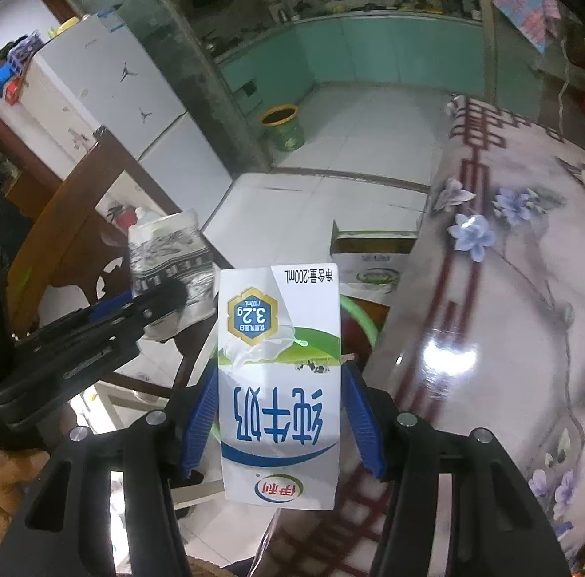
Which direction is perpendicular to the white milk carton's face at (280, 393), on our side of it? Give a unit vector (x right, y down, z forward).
[-0.16, -0.19, -0.97]

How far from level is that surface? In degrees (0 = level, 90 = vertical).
18°

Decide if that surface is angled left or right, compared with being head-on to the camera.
left

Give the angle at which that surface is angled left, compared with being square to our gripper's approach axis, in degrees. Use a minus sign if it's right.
13

